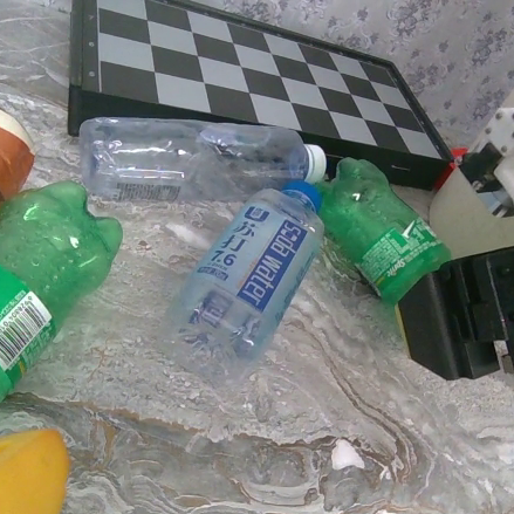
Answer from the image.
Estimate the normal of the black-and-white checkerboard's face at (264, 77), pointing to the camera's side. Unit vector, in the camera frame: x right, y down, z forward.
(0.33, -0.61, -0.72)
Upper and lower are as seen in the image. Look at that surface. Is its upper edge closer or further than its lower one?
further
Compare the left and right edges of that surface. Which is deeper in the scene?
right
